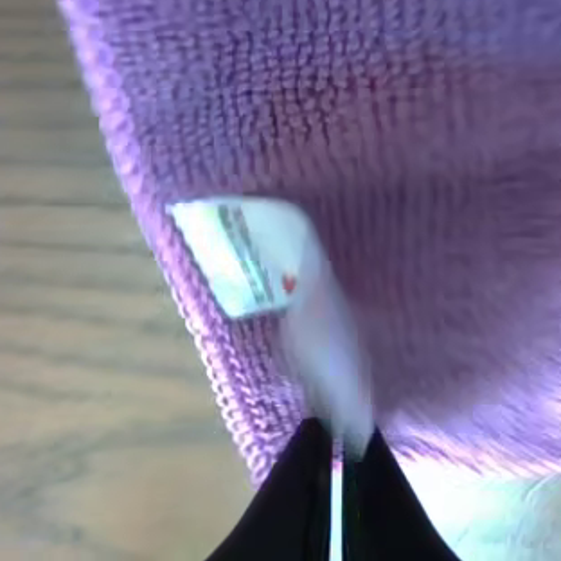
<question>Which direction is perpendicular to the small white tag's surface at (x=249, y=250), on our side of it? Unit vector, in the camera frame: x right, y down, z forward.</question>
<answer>(-0.24, 0.58, -0.78)</answer>
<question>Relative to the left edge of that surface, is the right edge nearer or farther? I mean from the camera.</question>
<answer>nearer</answer>
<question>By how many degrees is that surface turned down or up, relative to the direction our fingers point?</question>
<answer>6° down</answer>
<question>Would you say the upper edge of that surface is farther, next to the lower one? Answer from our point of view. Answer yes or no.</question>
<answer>no</answer>
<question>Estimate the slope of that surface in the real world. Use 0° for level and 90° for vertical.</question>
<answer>1°</answer>
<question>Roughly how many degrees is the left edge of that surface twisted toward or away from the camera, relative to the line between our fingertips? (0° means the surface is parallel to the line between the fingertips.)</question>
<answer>9° away</answer>
